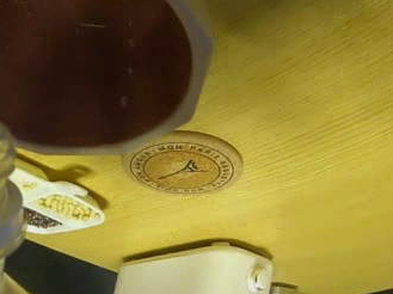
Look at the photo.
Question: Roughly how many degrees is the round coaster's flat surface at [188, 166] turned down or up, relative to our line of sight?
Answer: 57° down

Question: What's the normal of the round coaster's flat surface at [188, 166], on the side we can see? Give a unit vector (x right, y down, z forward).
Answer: (-0.03, 0.80, -0.60)

